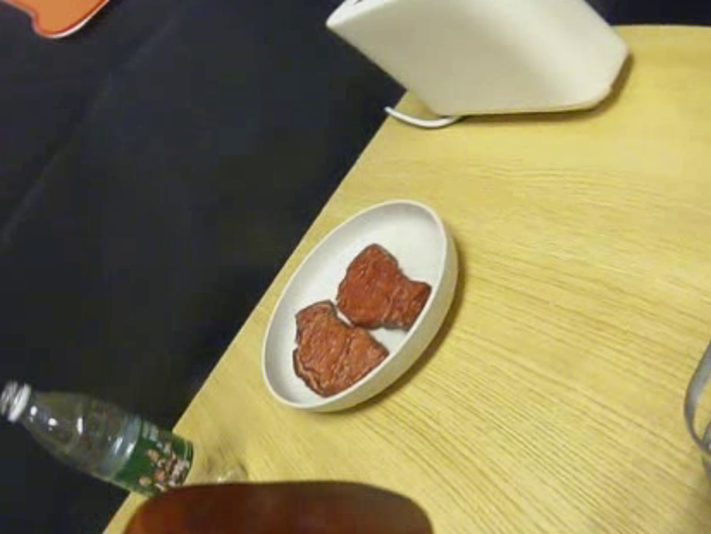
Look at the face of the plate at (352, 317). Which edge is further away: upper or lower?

Upper

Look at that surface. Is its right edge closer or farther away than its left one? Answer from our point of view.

Closer

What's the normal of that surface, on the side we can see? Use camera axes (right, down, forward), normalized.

[-0.69, -0.53, -0.50]

